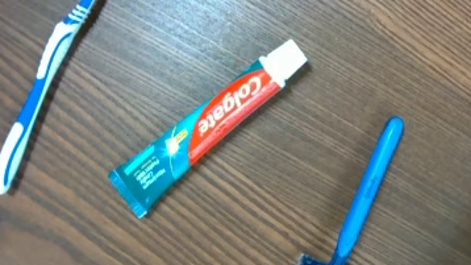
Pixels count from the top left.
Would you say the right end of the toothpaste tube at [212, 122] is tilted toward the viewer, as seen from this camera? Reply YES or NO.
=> YES
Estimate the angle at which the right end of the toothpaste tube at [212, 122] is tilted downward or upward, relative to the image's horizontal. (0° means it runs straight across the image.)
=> upward by 40°
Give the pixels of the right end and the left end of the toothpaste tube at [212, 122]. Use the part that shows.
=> [299, 49] and [120, 199]
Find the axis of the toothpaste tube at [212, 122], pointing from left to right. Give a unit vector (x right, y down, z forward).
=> [0.74, -0.62, -0.26]
